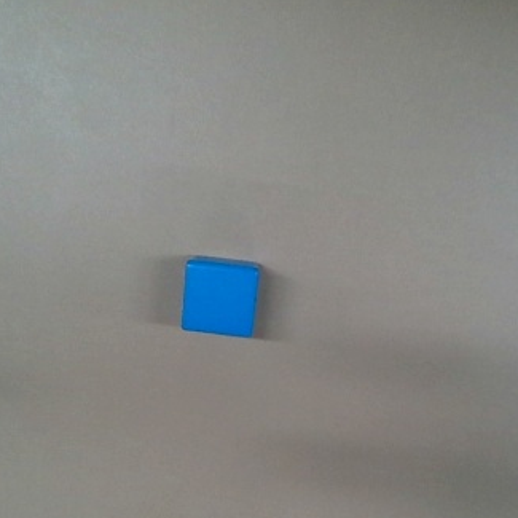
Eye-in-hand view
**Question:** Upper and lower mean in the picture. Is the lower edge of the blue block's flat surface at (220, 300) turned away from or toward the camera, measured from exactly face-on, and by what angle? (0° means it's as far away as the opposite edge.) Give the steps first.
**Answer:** Normal (right, down, forward): [0.04, 0.06, -1.00]
Result: Away from the camera by 7 deg.

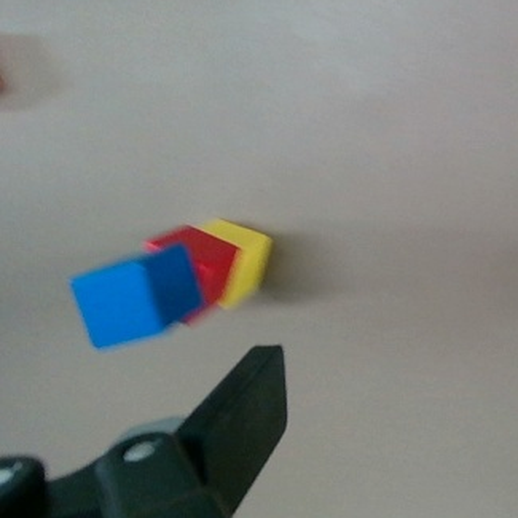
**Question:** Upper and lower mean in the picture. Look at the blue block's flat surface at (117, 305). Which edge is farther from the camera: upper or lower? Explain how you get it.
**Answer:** Normal (right, down, forward): [-0.39, 0.25, -0.89]
Result: The lower edge.

